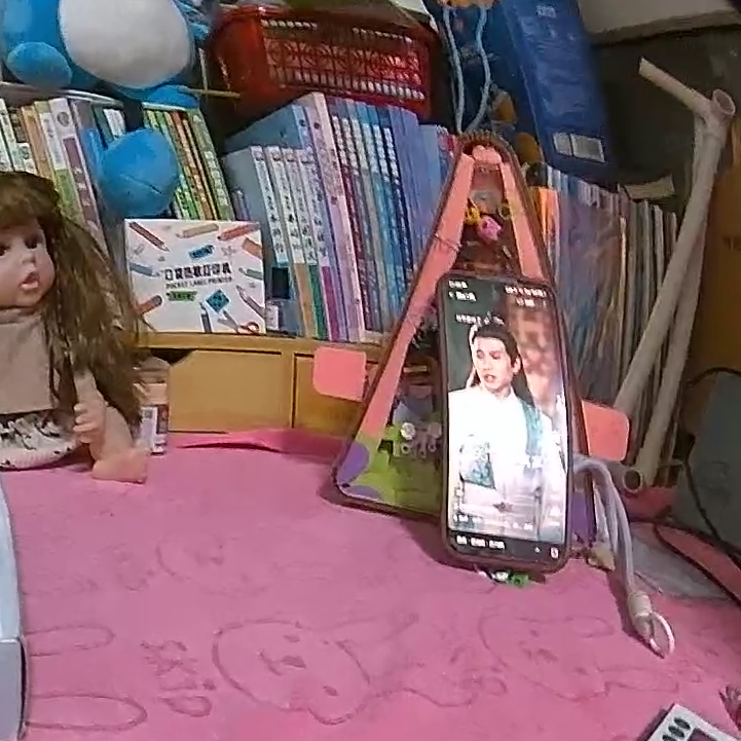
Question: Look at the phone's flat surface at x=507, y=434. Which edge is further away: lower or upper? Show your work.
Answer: Normal (right, down, forward): [0.00, -0.33, -0.94]
Result: Upper

